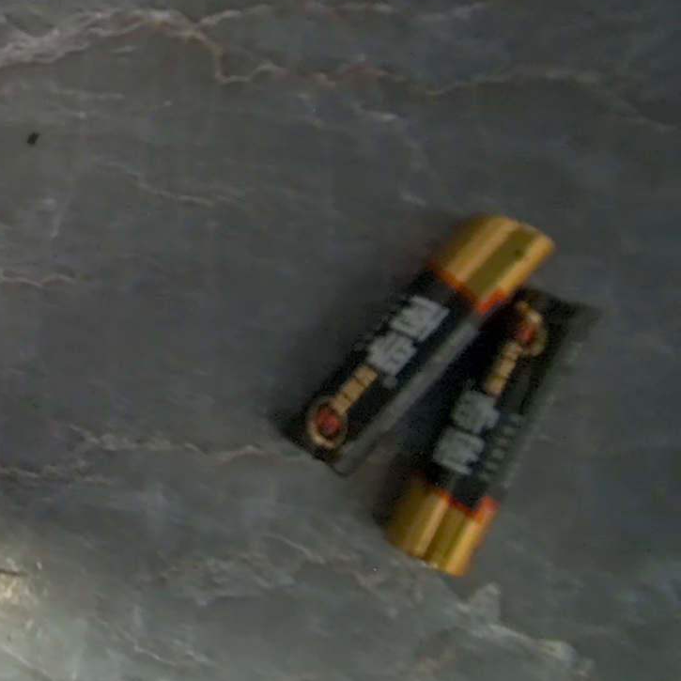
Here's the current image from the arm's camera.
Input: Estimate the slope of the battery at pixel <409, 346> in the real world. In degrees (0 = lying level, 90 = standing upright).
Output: 2°
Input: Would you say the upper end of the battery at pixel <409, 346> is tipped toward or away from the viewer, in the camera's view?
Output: Away from the viewer
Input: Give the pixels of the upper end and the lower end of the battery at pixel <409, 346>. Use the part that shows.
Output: <519, 221> and <313, 454>
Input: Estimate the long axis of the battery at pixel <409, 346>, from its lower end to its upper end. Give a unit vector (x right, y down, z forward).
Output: x=0.57, y=-0.80, z=0.19
